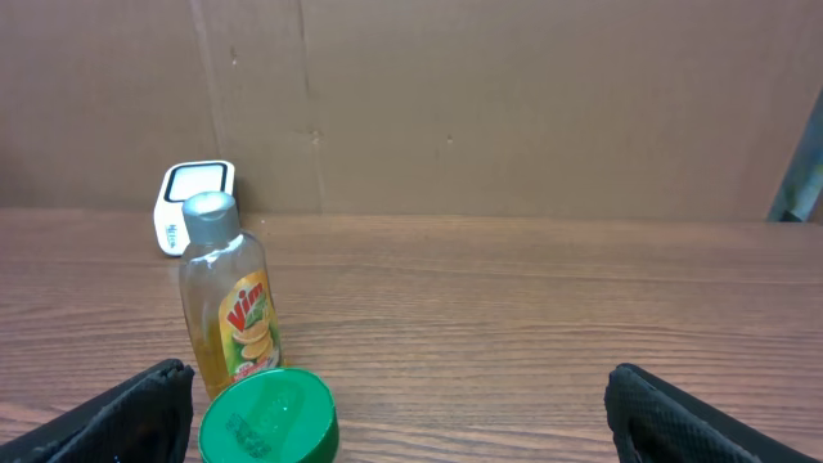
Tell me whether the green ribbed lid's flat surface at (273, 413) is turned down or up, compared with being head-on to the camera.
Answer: up
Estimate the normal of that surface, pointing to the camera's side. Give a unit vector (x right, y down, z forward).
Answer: (0.01, -0.89, -0.46)
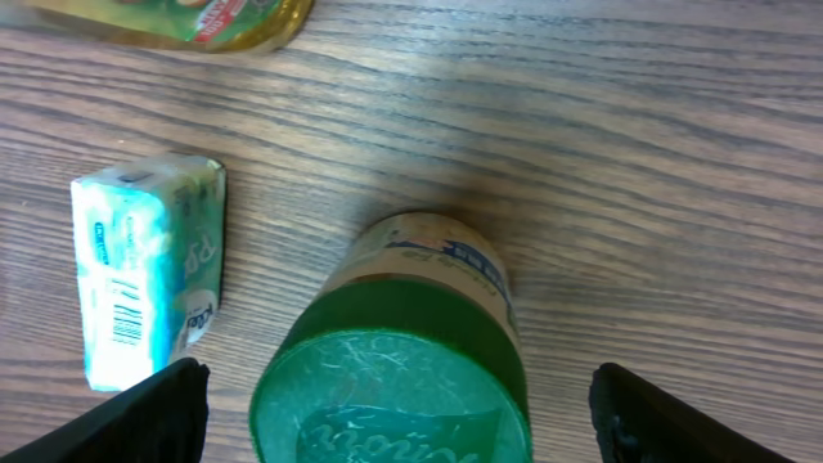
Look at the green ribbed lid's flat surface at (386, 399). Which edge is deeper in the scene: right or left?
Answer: the left edge
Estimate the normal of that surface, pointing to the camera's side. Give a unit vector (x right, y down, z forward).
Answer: (-0.11, 0.29, -0.95)
